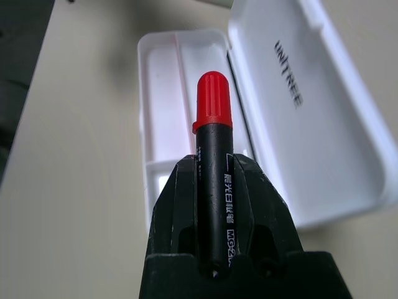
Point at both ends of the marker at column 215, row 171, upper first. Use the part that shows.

column 213, row 71 and column 216, row 278

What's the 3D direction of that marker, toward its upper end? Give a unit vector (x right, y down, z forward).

x=0.01, y=-0.91, z=0.42

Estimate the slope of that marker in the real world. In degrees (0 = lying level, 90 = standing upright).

1 deg

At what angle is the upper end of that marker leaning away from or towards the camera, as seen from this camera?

23 deg away from the camera

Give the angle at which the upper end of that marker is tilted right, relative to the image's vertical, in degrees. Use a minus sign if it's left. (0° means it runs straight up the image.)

-1

